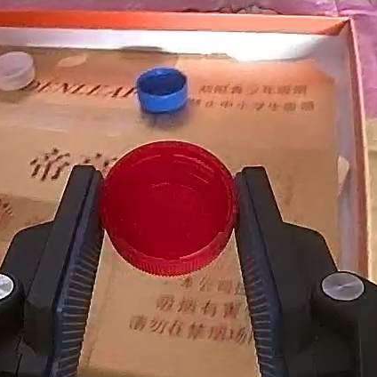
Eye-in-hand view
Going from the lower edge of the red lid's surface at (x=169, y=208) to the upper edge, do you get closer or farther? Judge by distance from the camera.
farther
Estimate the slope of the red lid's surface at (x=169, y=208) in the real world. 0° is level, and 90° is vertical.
19 degrees
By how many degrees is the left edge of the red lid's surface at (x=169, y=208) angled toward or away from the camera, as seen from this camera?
away from the camera by 6 degrees
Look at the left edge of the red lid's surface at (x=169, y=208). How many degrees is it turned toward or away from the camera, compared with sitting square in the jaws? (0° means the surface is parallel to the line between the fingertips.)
away from the camera by 6 degrees
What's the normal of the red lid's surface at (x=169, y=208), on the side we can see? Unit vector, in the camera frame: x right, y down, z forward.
[-0.07, -0.33, -0.94]
